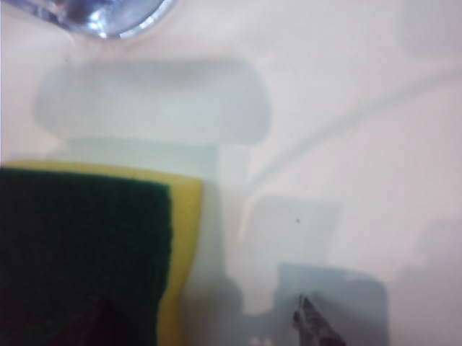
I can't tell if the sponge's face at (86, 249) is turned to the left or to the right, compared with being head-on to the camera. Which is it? Left
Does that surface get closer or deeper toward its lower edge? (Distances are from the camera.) Deeper
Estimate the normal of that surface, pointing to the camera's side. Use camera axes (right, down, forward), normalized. x=-0.23, y=0.12, z=-0.96
